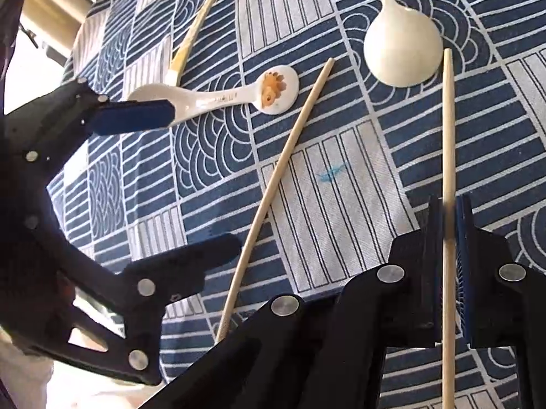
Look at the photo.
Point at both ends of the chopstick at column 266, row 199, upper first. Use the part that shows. column 333, row 58 and column 219, row 344
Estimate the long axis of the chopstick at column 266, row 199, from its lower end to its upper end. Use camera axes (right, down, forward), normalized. (0.40, -0.90, -0.16)
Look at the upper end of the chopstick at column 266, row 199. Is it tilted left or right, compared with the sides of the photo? Right.
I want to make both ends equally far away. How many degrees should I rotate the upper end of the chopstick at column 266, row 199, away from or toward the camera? Turn it 11 degrees away from the camera.
